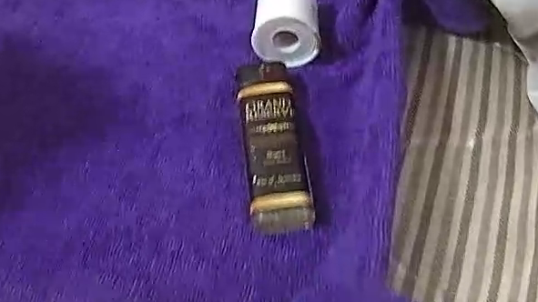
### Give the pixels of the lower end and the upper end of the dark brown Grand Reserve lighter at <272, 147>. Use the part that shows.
<281, 232> and <262, 63>

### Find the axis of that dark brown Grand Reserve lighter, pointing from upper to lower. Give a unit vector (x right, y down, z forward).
[0.08, 0.79, -0.61]

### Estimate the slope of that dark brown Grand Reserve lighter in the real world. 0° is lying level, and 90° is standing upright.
0 deg.

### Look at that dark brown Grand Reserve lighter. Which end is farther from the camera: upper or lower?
Upper.

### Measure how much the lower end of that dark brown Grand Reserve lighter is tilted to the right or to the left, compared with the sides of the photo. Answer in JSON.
{"direction": "right", "degrees": 6}

